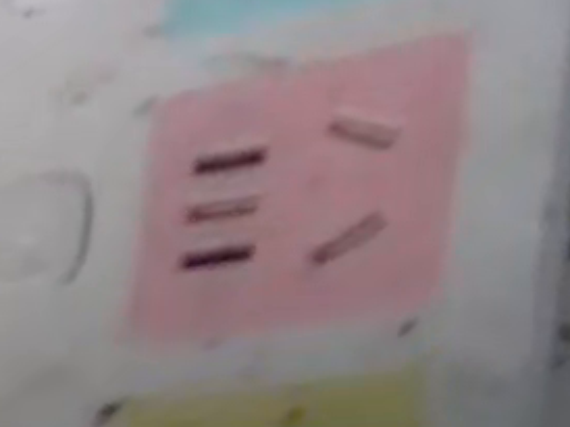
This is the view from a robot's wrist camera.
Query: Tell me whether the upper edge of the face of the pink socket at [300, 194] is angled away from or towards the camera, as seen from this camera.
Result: away
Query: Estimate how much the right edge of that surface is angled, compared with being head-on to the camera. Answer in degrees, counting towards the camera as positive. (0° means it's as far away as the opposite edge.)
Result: 2
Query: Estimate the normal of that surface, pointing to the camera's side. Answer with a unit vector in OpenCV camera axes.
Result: x=-0.04, y=-0.53, z=-0.85
